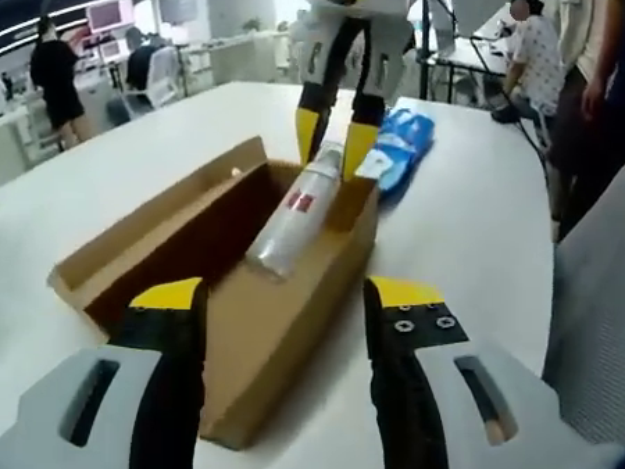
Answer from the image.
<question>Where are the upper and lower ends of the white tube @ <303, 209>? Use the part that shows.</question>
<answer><341, 145> and <264, 271></answer>
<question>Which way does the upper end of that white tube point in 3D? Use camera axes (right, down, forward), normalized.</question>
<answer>(0.43, -0.78, 0.46)</answer>
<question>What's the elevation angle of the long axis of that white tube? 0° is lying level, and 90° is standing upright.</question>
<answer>13°</answer>
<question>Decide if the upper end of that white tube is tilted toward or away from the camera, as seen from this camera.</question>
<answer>away from the camera</answer>
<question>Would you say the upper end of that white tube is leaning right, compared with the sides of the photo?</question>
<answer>yep</answer>
